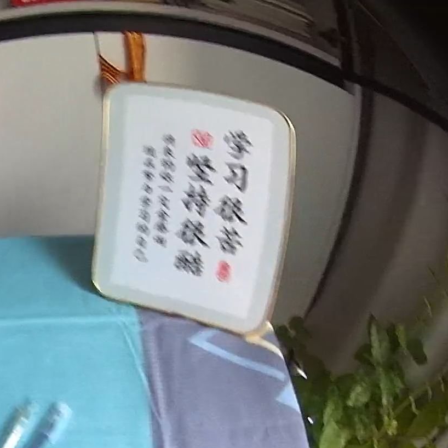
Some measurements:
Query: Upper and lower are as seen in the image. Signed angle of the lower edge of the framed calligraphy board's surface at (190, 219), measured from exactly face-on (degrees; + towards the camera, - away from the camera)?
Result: 1
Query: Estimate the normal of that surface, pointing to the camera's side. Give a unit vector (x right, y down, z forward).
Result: x=0.08, y=-0.01, z=-1.00
